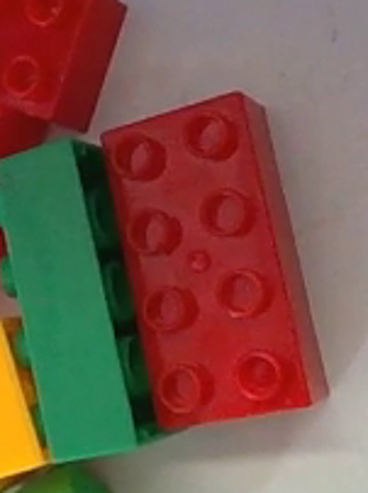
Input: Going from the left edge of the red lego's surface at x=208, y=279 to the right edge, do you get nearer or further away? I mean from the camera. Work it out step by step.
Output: Normal (right, down, forward): [-0.31, -0.03, -0.95]
Result: Nearer.
